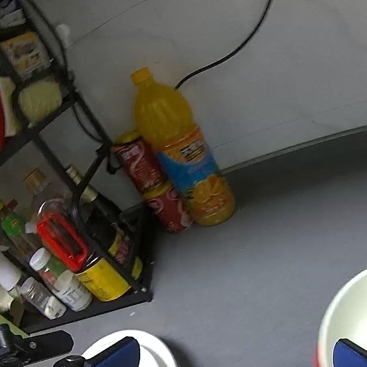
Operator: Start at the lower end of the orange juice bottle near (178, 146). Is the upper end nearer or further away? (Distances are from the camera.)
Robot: Nearer.
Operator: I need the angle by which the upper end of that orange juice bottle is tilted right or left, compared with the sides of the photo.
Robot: 30 degrees left.
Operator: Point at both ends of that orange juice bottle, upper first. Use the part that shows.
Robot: (135, 71) and (222, 221)
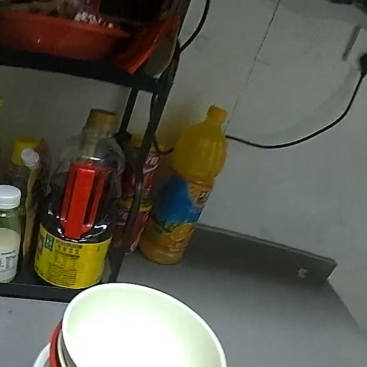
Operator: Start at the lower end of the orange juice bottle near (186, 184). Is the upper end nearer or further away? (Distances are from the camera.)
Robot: Nearer.
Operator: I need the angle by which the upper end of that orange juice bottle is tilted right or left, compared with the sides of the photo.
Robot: 20 degrees right.
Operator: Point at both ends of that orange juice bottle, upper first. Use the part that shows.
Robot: (215, 106) and (157, 263)
